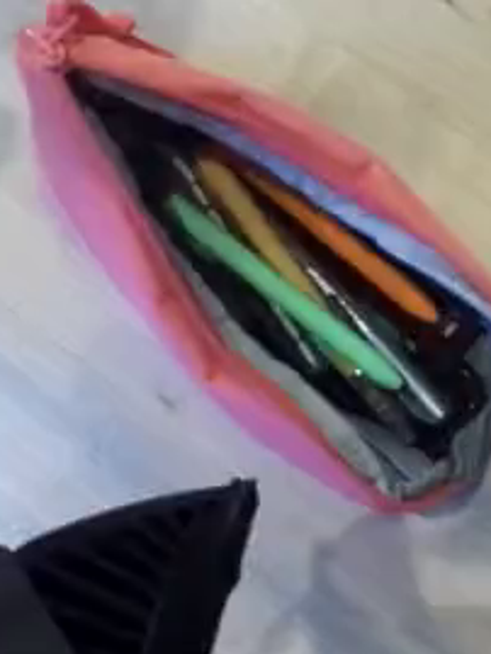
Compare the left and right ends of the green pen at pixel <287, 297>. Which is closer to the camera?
Right
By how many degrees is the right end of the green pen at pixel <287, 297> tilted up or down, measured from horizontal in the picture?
Down by 38°
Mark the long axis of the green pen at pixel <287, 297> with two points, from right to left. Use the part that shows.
<401, 386> and <165, 201>
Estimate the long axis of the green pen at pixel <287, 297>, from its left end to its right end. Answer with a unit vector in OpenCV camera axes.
[0.75, 0.60, -0.28]
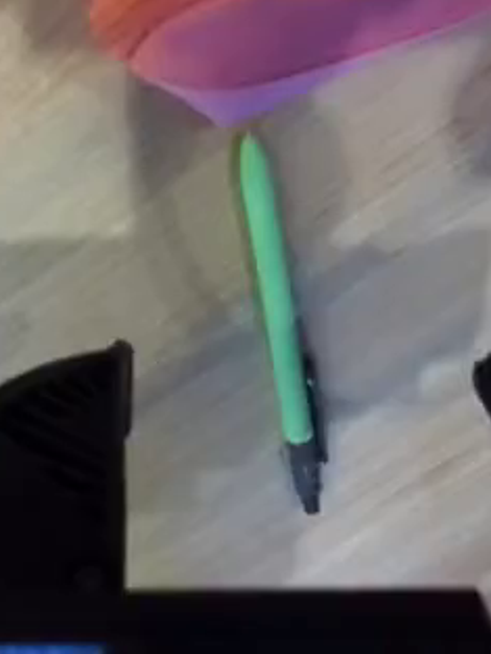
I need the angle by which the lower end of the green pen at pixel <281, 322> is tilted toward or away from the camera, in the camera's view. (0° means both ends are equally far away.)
Away by 20°
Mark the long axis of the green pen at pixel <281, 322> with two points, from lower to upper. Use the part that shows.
<316, 512> and <246, 134>
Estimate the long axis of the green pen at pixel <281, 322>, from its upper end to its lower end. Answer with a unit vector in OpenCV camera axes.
[0.18, 0.93, 0.33]
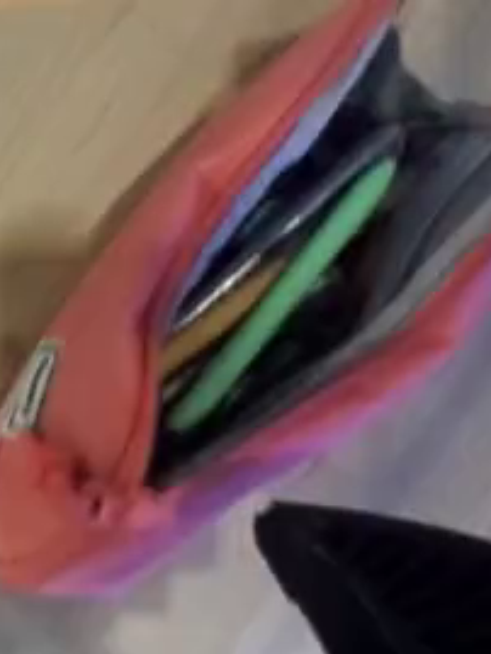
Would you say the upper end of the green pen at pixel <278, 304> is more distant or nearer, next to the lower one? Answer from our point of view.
More distant
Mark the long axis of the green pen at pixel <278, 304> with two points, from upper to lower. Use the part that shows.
<395, 159> and <176, 431>
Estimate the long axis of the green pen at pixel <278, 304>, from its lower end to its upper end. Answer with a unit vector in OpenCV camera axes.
[0.56, -0.77, 0.31]
